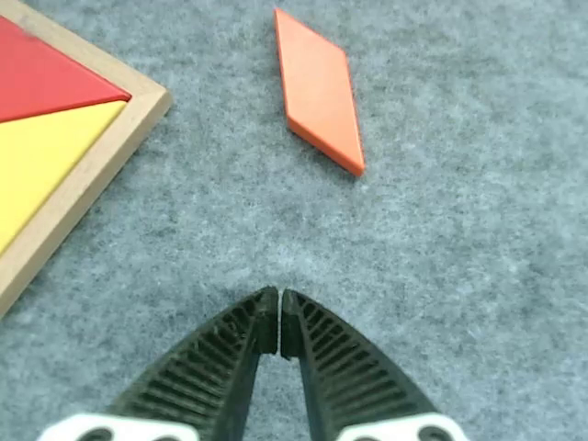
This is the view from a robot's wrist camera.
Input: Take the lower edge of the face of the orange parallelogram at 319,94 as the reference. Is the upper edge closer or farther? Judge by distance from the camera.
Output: Farther.
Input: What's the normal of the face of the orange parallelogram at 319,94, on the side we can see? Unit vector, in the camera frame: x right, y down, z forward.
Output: (-0.02, -0.26, -0.97)
